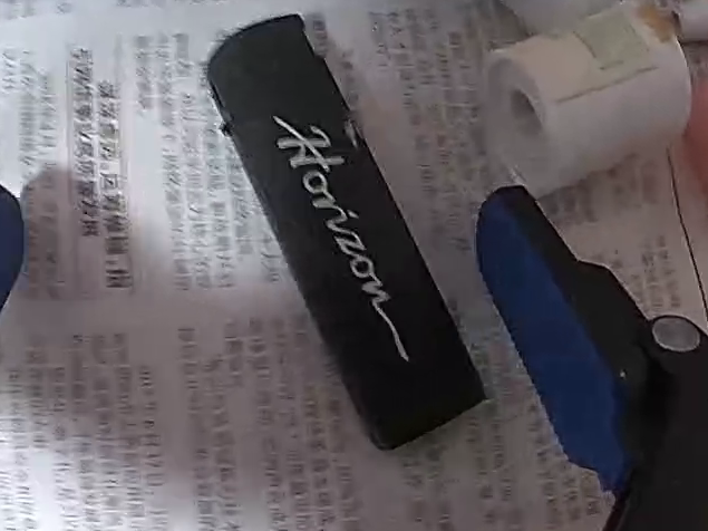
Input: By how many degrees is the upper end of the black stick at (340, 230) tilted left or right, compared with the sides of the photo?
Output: Left by 26 deg
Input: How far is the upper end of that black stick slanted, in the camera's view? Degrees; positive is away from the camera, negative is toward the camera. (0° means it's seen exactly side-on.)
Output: 5
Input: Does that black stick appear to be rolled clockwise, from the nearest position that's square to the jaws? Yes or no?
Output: No
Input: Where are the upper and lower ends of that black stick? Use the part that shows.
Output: (243, 27) and (436, 431)
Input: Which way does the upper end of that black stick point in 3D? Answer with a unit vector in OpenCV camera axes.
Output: [-0.43, -0.90, 0.02]
